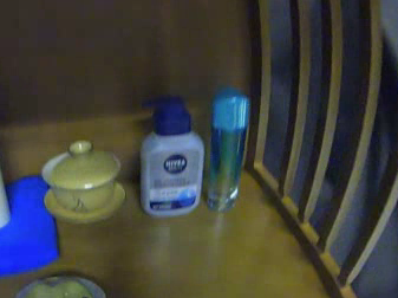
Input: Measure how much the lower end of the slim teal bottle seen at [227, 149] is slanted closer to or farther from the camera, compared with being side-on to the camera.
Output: farther by 30 degrees
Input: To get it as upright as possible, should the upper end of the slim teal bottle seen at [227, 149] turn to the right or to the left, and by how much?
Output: 0 degrees
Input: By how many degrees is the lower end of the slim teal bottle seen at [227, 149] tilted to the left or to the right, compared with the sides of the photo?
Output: left by 6 degrees
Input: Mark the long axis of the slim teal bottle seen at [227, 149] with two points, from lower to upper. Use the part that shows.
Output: [218, 210] and [231, 88]
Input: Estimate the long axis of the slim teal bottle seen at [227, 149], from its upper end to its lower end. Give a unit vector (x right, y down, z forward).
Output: (-0.06, 0.87, 0.49)
